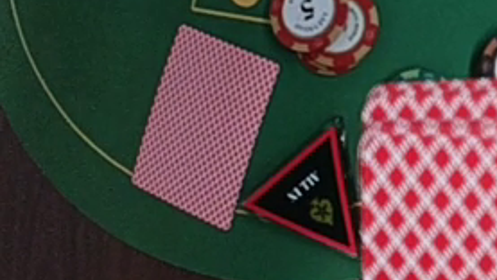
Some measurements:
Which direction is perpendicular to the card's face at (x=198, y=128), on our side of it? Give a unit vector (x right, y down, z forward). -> (-0.40, 0.00, -0.92)
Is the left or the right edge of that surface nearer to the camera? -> the right edge
